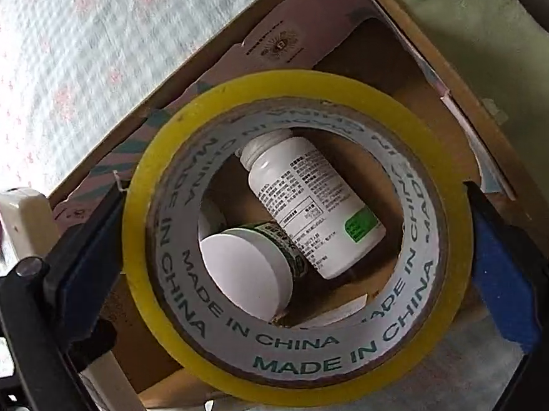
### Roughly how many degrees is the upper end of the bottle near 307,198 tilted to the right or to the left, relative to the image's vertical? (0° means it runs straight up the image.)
left by 38 deg

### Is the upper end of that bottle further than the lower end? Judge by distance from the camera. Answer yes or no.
yes

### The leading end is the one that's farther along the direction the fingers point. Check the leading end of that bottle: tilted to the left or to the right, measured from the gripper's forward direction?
left

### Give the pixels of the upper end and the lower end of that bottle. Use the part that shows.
258,134 and 358,260

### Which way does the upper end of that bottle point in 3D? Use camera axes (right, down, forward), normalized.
(-0.58, -0.79, 0.17)

